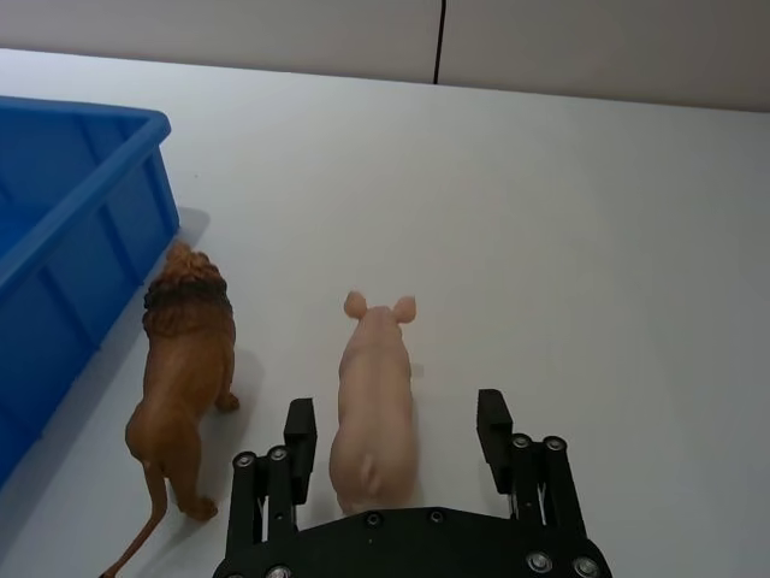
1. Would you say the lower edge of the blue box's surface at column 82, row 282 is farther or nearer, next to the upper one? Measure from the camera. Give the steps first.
Normal (right, down, forward): (0.99, 0.15, 0.00)
Result: farther
